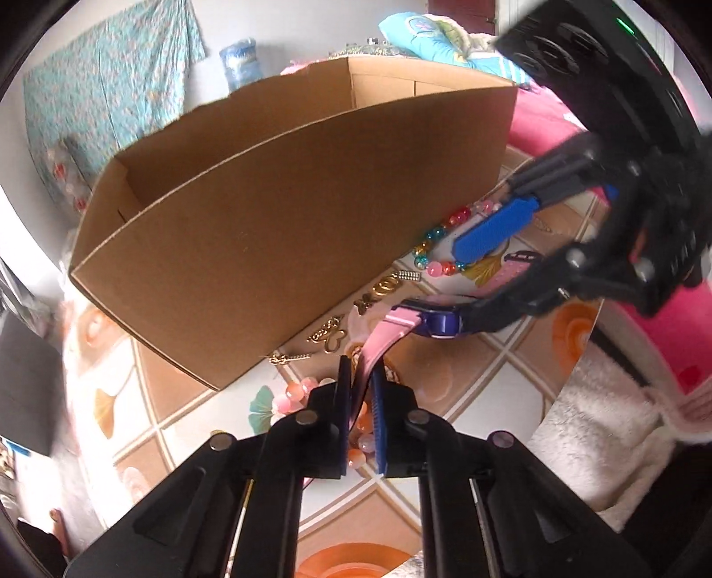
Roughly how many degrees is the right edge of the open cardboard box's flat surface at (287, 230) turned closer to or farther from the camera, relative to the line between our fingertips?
farther by 38 degrees
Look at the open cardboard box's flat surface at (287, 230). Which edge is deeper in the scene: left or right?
right
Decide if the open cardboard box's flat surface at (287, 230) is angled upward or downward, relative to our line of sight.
down
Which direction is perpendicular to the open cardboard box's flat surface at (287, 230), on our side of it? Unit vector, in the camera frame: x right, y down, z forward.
x=0.62, y=0.61, z=-0.50
